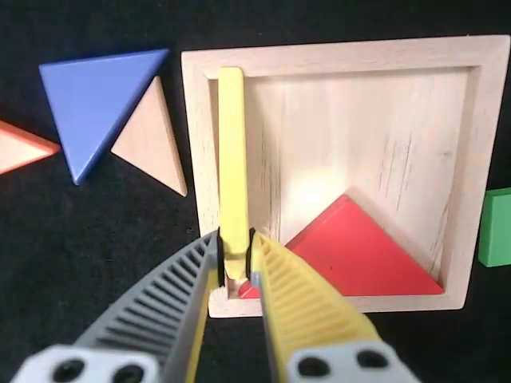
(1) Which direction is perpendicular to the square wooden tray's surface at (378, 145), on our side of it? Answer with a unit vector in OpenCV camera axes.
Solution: [0.00, 0.39, -0.92]
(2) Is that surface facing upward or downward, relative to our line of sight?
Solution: down
